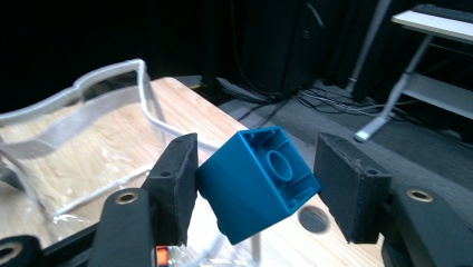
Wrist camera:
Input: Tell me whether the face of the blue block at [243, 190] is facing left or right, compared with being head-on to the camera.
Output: left
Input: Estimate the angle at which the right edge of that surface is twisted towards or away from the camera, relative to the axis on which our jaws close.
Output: towards by 36 degrees
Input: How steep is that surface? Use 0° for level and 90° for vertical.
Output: 67 degrees
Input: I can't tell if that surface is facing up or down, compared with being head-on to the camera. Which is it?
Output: down
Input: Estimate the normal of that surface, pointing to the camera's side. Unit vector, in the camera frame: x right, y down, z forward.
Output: [-0.58, 0.11, -0.81]
